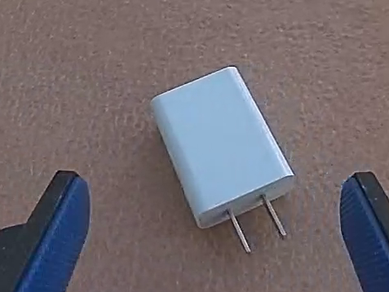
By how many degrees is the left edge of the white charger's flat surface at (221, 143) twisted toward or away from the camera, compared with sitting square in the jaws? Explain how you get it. Normal (right, down, forward): [-0.12, -0.37, -0.92]
Line between the fingertips: [1.00, 0.01, -0.03]
Result: 6 deg away
